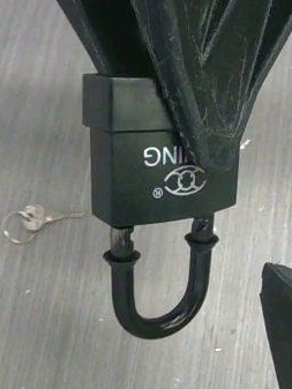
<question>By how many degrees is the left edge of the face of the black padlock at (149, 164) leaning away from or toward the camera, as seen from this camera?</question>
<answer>22 deg toward</answer>
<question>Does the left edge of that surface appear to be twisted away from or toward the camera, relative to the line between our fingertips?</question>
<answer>toward</answer>
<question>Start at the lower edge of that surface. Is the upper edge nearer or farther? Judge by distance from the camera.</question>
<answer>nearer</answer>
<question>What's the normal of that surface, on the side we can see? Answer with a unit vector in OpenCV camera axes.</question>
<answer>x=0.35, y=0.30, z=-0.89</answer>
